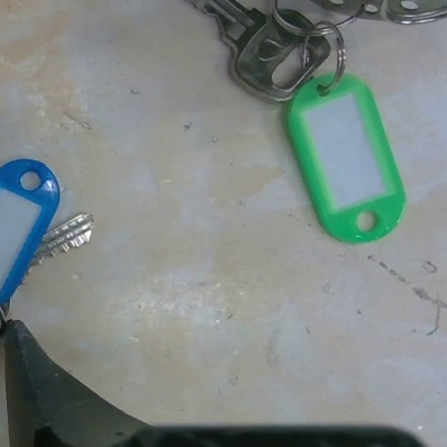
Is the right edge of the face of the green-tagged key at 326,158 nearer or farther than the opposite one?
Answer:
Farther
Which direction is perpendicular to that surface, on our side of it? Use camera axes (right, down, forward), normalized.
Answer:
(0.34, 0.00, -0.94)
